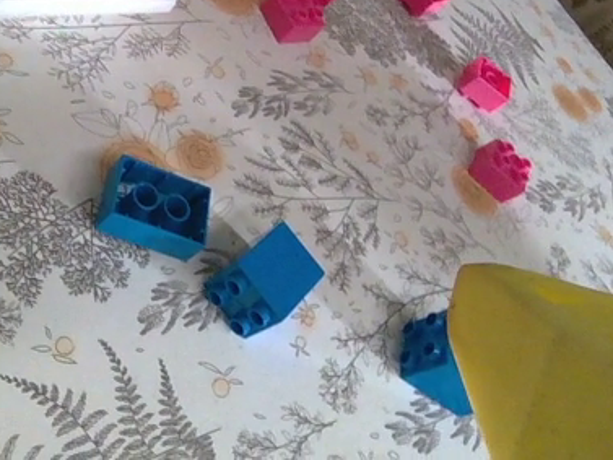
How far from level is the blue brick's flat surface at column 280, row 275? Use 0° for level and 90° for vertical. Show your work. Normal (right, down, forward): x=0.58, y=-0.37, z=-0.72
Up: x=0.60, y=-0.38, z=-0.71
Result: 1°.
